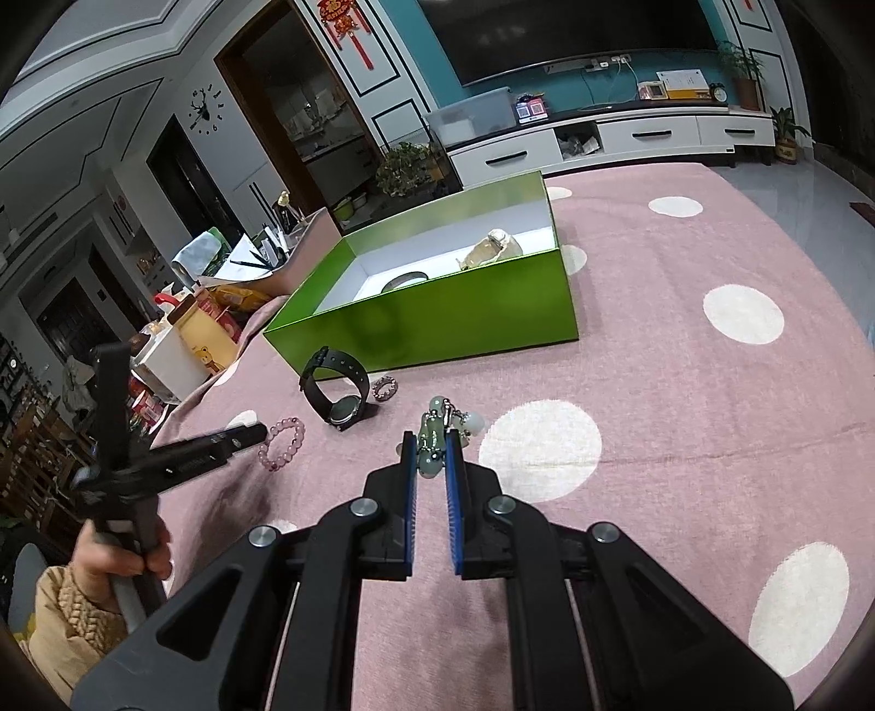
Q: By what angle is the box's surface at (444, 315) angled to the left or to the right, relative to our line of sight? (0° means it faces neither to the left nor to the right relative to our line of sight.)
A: 13° left
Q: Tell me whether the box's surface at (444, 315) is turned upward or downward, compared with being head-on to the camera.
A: down
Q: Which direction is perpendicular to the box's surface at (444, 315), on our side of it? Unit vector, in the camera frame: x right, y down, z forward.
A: [-0.20, 0.71, -0.68]
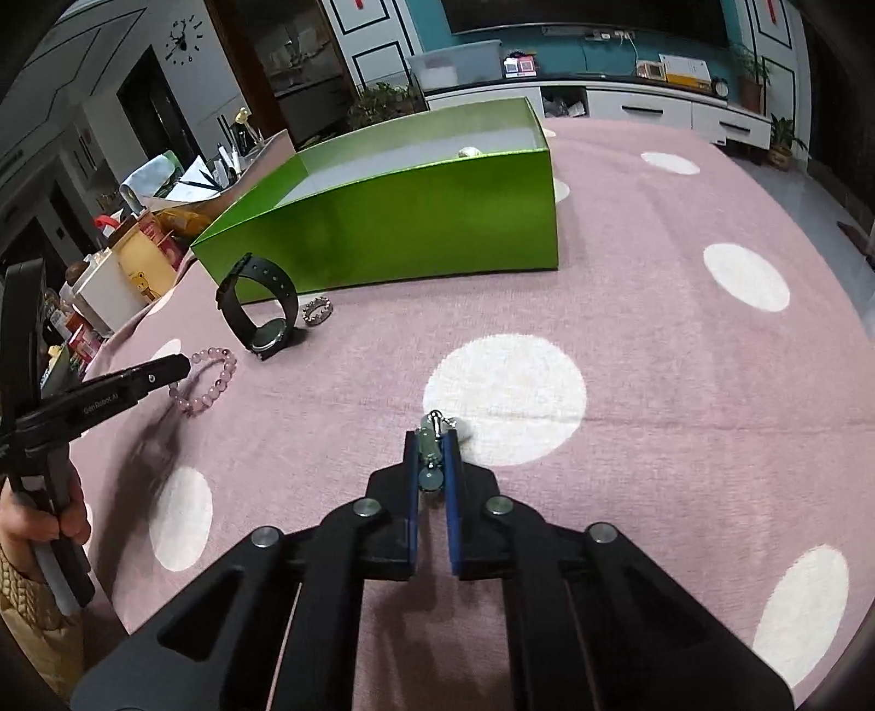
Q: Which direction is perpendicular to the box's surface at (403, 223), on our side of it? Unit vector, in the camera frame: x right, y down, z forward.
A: [-0.17, 0.79, -0.58]
